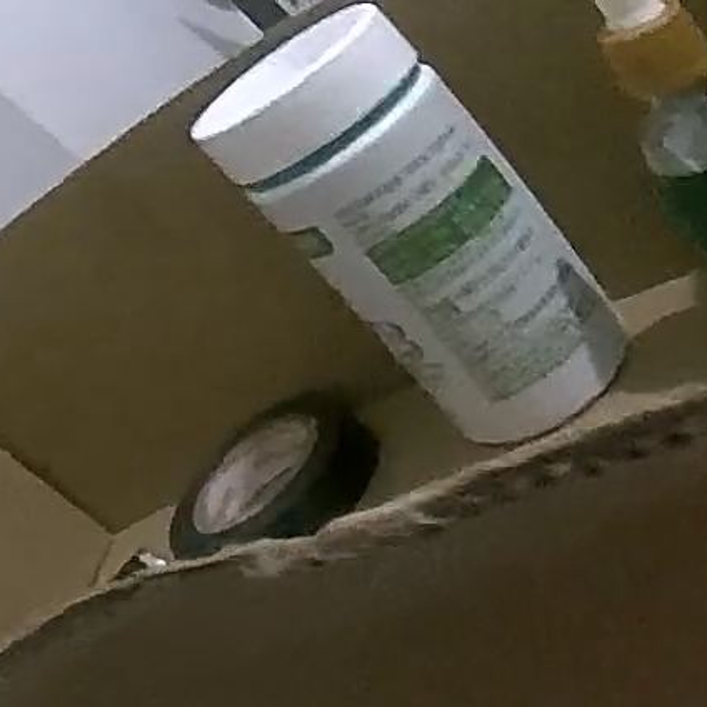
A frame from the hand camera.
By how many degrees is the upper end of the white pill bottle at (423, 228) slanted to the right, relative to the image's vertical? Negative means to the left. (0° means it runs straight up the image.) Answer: -38
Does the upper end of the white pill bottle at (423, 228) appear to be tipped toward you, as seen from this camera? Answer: Yes.
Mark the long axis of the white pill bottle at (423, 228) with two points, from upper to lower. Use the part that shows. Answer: (274, 47) and (562, 420)
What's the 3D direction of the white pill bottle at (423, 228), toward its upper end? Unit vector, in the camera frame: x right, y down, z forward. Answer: [-0.58, -0.74, -0.35]
